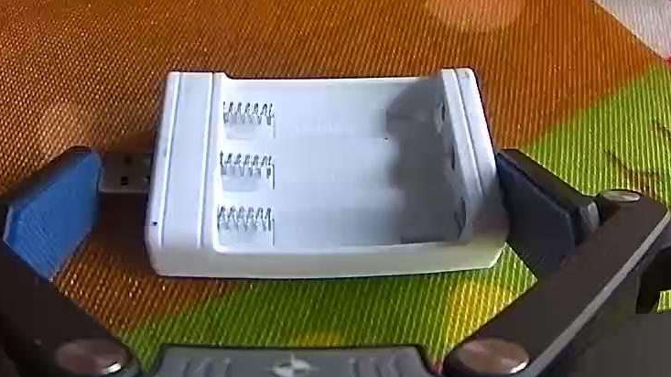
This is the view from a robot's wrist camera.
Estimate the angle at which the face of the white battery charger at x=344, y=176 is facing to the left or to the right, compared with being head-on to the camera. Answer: right by 2 degrees
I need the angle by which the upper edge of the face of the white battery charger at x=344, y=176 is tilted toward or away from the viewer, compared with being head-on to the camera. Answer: away by 29 degrees
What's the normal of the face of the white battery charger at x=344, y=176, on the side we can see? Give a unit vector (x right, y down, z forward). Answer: x=0.03, y=-0.47, z=-0.88
